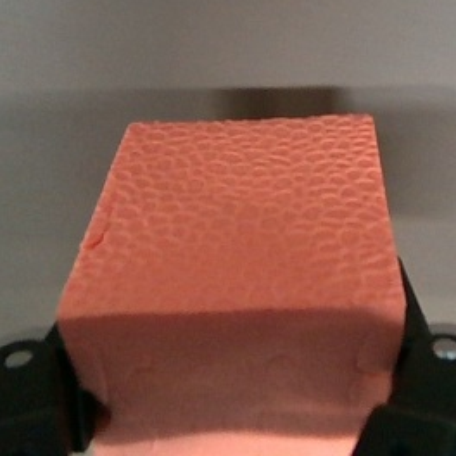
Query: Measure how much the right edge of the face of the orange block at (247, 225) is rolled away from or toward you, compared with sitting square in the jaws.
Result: Toward by 2°.
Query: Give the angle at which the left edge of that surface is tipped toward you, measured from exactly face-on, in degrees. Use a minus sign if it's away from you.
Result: -6
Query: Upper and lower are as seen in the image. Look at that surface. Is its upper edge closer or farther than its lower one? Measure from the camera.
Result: Farther.
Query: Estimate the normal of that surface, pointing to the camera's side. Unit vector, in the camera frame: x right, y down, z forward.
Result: x=-0.09, y=-0.76, z=-0.65
